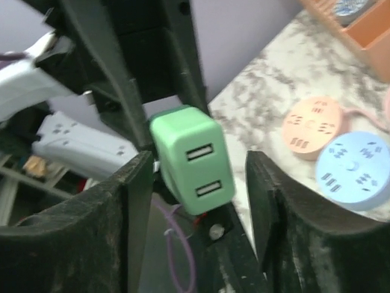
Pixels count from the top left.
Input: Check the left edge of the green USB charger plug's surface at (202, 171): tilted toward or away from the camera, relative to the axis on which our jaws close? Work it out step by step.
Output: Normal (right, down, forward): x=0.20, y=0.38, z=-0.90
Line between the fingertips: x=1.00, y=0.00, z=-0.05
Result: Toward.
